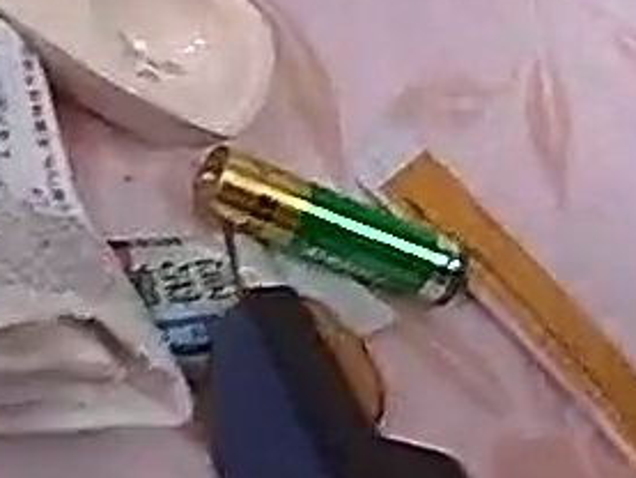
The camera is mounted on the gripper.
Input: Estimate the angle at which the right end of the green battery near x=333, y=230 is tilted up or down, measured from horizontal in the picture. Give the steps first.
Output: Ends: right x=468, y=282; left x=197, y=178
Result: 21° down
